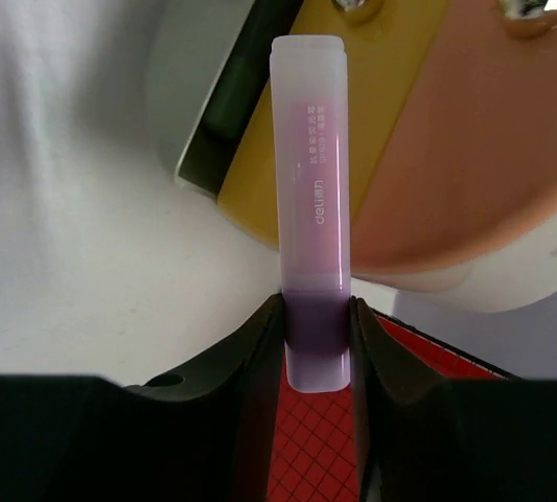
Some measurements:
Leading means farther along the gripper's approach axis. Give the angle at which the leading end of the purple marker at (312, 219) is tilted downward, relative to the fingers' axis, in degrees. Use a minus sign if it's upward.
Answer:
-49
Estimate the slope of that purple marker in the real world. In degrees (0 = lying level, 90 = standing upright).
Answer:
15°
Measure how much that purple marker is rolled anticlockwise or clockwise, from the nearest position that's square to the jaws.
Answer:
anticlockwise by 3°
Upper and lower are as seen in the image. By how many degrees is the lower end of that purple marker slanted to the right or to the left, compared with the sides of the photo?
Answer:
to the right by 2°
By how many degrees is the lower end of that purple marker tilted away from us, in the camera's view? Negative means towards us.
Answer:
6
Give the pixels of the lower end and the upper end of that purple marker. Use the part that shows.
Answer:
(318, 391) and (306, 35)
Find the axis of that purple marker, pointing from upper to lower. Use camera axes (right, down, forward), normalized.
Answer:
(0.05, 0.99, 0.15)
